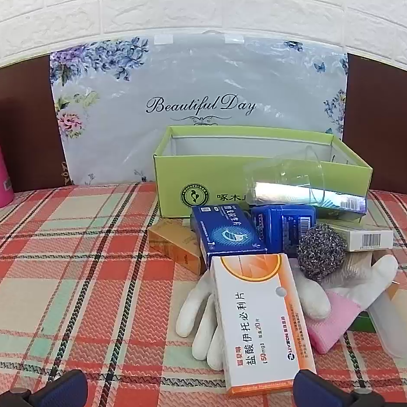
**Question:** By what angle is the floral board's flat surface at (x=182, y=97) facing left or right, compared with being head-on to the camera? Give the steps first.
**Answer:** Normal (right, down, forward): (0.00, 0.43, -0.91)
Result: 3 degrees left

